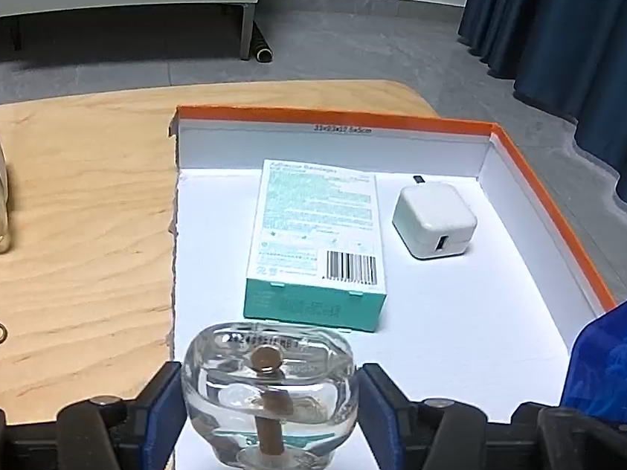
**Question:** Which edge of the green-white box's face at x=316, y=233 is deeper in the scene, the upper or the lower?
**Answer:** Upper.

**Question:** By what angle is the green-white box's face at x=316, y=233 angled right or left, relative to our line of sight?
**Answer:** Right by 12°.

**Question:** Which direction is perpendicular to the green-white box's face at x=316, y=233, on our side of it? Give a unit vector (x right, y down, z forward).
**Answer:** [0.14, -0.72, -0.68]

